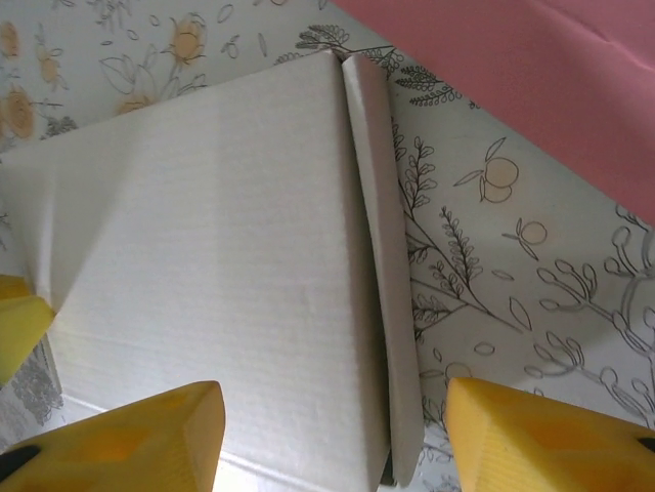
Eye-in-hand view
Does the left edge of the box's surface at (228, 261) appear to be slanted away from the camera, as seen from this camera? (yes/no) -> Yes.
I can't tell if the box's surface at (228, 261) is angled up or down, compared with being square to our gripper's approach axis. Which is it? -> Up.
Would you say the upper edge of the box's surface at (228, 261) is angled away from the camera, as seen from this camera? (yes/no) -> No.
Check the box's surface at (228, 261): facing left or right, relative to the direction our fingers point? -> Left.
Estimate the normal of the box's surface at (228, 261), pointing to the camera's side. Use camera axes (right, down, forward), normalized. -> x=-0.51, y=0.16, z=-0.84
